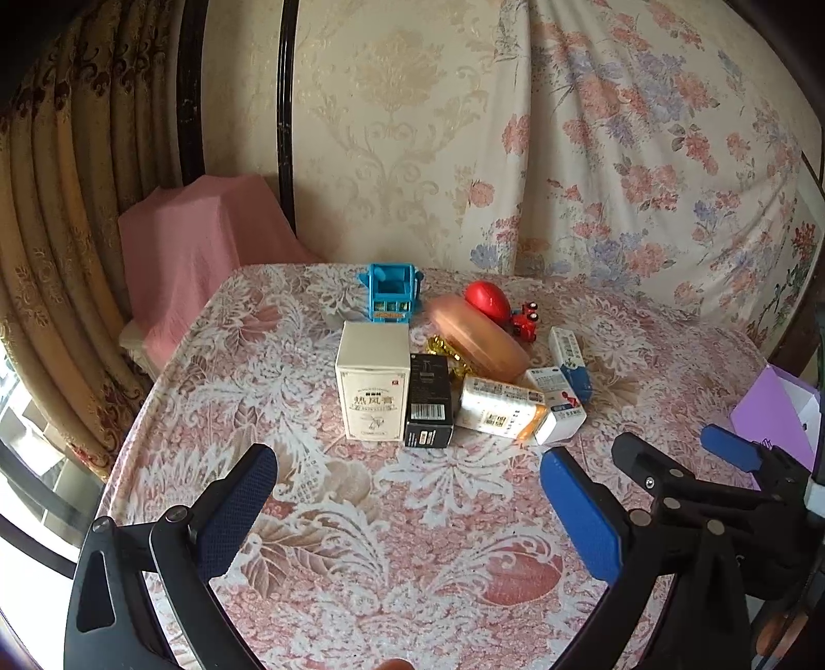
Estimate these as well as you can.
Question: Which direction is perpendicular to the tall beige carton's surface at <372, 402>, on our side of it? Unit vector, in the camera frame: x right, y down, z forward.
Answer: (0.05, 0.65, -0.76)

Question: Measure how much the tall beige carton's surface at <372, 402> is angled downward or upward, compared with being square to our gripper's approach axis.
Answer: 29° down

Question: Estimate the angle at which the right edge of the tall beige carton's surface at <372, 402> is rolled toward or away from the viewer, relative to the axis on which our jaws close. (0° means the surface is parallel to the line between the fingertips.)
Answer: 2° away

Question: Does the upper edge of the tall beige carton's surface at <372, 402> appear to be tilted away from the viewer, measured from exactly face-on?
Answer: No

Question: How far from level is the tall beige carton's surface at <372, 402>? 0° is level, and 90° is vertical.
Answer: 90°

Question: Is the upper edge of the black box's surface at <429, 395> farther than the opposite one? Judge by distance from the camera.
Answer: Yes

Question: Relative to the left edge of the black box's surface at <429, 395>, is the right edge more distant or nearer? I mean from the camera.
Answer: More distant

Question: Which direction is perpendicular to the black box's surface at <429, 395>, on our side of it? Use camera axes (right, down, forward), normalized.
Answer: (0.08, -0.76, -0.64)

